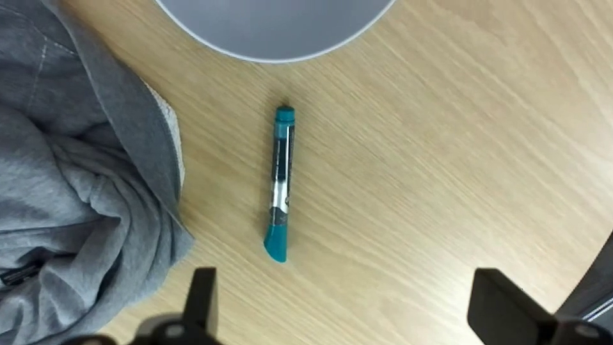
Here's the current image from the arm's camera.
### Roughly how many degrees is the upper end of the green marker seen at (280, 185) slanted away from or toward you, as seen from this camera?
24 degrees toward me

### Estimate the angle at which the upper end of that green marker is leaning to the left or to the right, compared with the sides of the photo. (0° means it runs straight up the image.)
4 degrees to the right

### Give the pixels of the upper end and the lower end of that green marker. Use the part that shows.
(286, 105) and (275, 261)

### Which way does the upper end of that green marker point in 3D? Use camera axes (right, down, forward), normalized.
x=0.09, y=-0.92, z=-0.37

